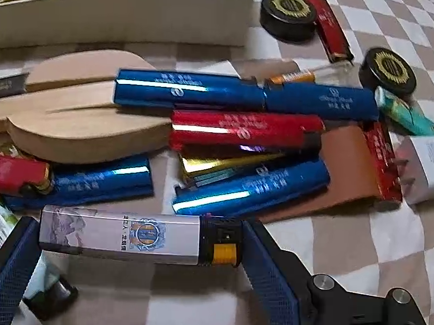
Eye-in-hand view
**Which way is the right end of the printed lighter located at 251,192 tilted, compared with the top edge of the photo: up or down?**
Up.

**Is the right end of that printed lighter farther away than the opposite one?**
Yes.

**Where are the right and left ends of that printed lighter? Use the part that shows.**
329,173 and 172,208

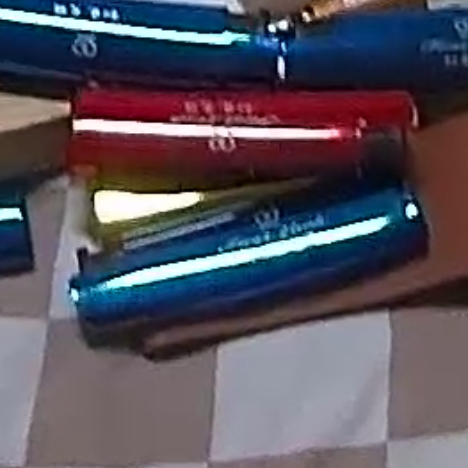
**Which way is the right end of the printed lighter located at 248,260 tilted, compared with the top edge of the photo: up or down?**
Up.

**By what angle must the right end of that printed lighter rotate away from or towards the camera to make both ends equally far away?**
Turn it towards the camera by 7 deg.

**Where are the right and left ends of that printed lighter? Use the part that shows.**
422,210 and 71,300

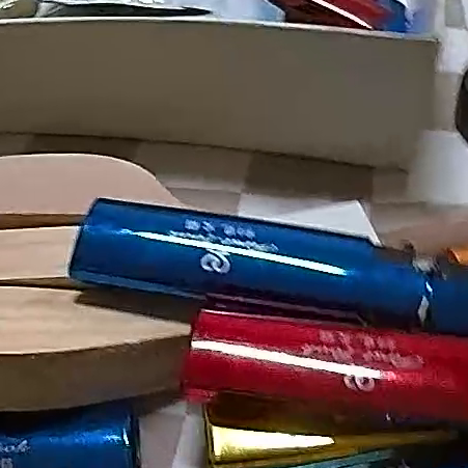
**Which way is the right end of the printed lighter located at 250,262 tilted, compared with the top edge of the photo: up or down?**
Down.

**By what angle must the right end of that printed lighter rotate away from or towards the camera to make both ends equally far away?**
Turn it away from the camera by 4 deg.

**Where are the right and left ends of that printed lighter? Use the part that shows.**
427,289 and 73,239

